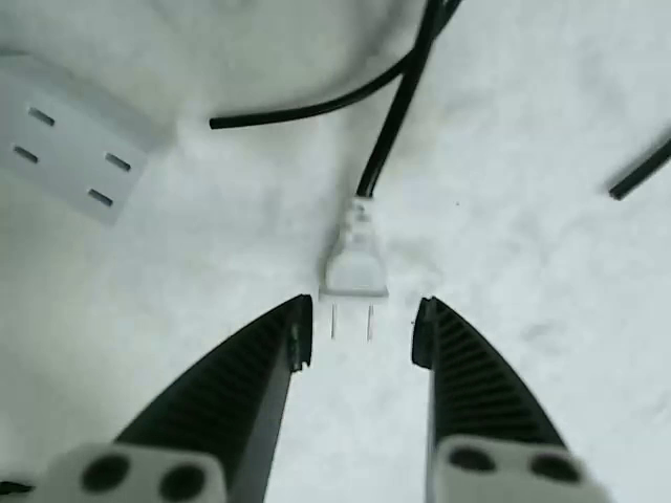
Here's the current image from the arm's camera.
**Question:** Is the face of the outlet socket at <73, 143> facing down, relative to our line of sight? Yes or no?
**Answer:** Yes.

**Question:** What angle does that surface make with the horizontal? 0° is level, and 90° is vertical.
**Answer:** 0°.

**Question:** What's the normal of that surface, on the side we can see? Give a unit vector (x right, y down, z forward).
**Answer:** [0.05, 0.40, -0.91]

